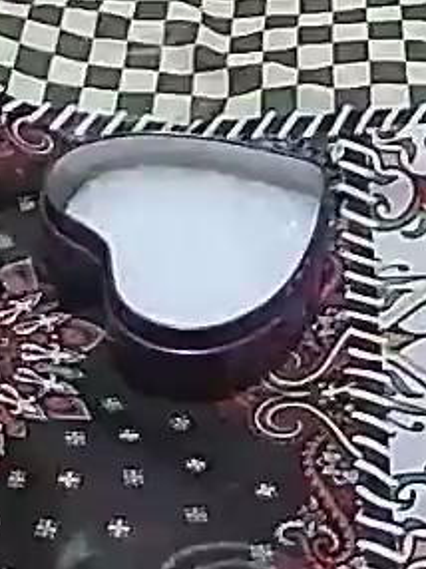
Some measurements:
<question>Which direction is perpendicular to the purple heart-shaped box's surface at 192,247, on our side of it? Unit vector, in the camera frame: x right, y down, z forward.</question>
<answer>x=-0.06, y=-0.69, z=-0.73</answer>
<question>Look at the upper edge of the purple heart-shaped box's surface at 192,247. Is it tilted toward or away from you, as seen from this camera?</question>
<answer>away</answer>
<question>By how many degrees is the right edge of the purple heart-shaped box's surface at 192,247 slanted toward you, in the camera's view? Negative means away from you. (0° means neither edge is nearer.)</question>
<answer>5</answer>
